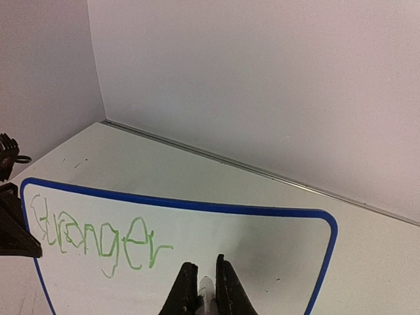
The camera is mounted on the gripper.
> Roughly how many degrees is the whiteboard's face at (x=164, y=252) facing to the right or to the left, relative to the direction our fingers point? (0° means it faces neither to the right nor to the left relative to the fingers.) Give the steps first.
Normal (right, down, forward): (-0.09, 0.11, -0.99)
Fingers: (-0.02, -0.44, 0.90)
Result: Left by 7 degrees.
